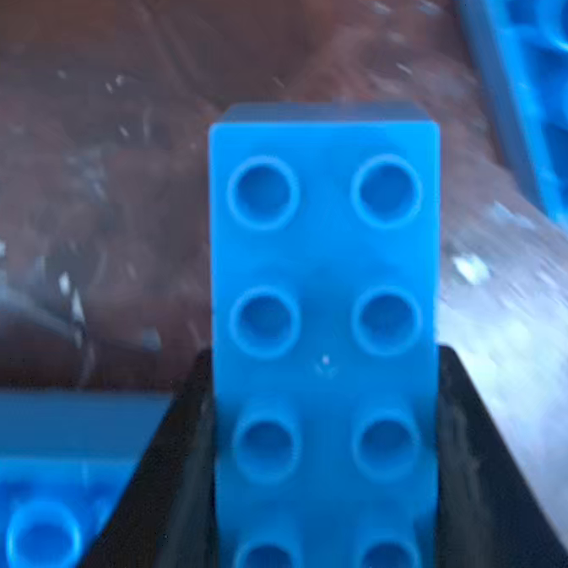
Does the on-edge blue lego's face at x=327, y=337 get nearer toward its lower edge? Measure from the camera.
no

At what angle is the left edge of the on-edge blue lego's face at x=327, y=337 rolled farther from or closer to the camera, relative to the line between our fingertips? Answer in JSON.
{"direction": "none", "degrees": 0}

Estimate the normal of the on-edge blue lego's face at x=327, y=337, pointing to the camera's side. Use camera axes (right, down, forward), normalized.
(-0.06, 0.38, -0.92)

